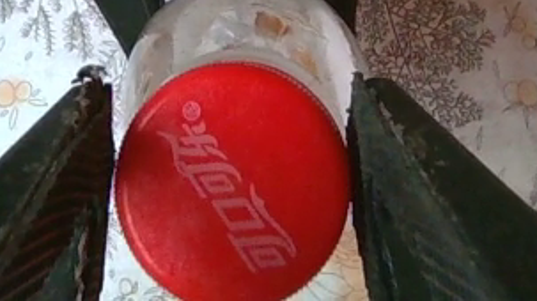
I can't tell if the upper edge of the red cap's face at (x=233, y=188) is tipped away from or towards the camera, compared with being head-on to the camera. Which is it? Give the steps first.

Normal (right, down, forward): [0.02, 0.17, -0.99]
Result: towards the camera

